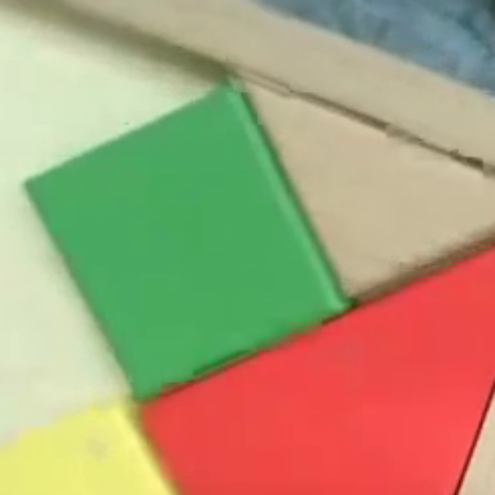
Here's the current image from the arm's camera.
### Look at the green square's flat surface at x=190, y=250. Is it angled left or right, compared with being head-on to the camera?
left

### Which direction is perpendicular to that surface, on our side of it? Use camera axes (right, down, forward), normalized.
(-0.39, 0.05, -0.92)

